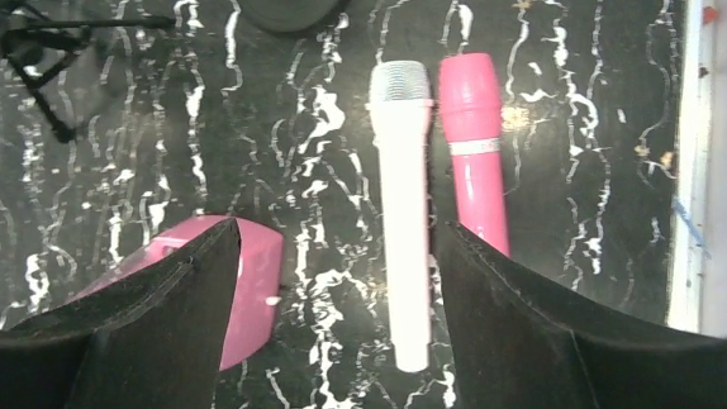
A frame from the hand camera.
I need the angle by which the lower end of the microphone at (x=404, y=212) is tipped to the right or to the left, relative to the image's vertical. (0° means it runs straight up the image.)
To the right by 3 deg.

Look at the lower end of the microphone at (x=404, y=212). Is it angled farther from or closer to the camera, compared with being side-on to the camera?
Farther from the camera.

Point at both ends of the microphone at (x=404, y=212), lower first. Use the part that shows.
(x=412, y=371) and (x=396, y=61)

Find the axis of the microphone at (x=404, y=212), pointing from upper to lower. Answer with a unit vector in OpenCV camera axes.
(0.06, 0.98, 0.18)

